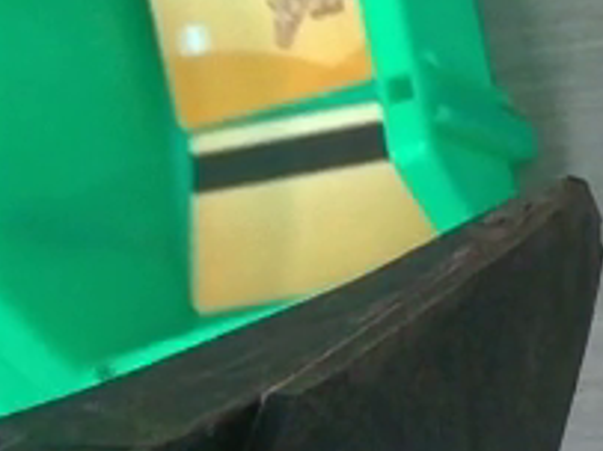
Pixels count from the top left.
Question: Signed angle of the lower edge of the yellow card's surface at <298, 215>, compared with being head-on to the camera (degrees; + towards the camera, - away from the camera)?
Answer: 9

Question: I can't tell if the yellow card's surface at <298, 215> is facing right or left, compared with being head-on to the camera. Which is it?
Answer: Left.

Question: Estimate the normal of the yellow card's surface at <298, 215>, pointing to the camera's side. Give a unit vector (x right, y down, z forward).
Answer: (-0.50, -0.13, -0.85)

